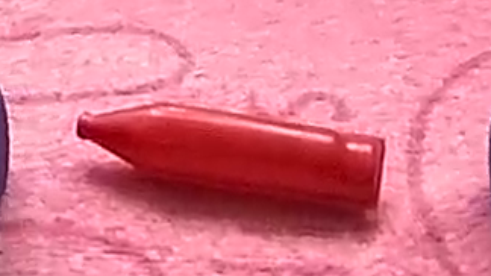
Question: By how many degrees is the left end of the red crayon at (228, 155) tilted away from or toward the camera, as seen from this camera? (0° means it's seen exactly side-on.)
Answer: away from the camera by 6 degrees

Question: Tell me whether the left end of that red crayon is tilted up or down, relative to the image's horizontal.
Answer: up

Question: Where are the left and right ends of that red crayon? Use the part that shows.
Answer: (76, 125) and (382, 181)

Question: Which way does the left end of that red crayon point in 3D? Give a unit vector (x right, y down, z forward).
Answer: (-0.98, -0.18, 0.10)

